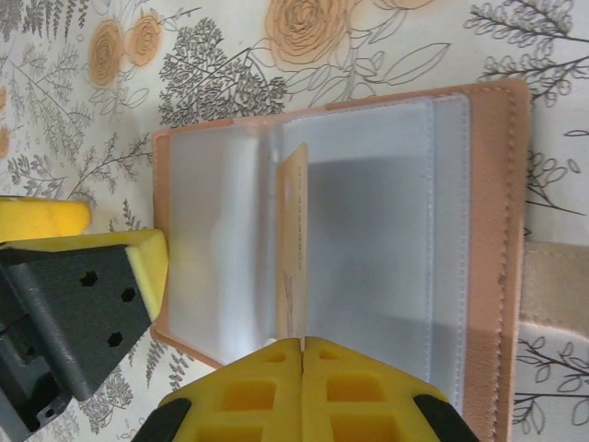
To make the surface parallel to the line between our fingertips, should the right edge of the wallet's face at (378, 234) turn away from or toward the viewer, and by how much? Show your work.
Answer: Normal (right, down, forward): (-0.54, 0.02, -0.84)
Line between the fingertips: (1.00, -0.02, -0.01)
Result: Turn it 32 deg away from the viewer
